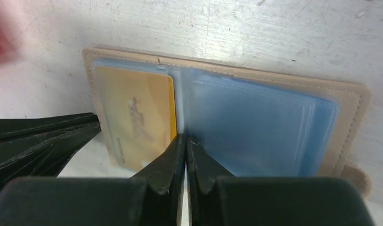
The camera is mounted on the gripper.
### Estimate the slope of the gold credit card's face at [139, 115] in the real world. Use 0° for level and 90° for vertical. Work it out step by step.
Normal (right, down, forward): (-0.43, 0.46, -0.78)
Up: (-0.43, 0.48, -0.77)
Result: 1°.

